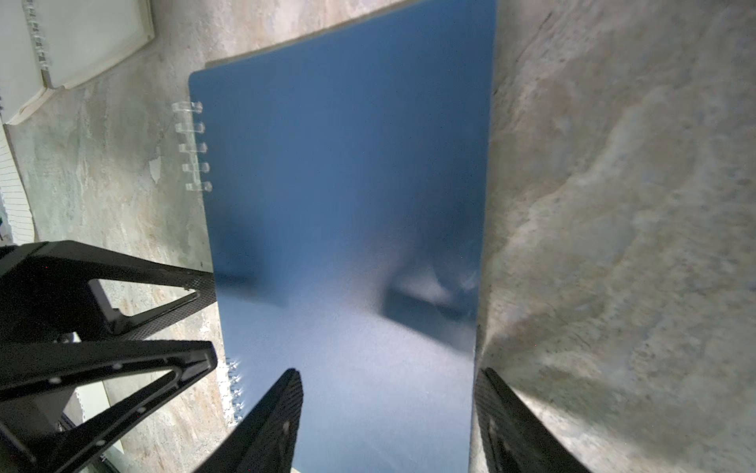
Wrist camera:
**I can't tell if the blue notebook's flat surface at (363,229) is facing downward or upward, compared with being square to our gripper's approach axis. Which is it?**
up

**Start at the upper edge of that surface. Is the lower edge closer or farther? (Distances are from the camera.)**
farther

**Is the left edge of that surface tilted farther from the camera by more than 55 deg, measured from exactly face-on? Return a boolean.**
false

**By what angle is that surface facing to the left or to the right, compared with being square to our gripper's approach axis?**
26 deg left

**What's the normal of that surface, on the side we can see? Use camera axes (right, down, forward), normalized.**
x=-0.45, y=0.23, z=-0.86

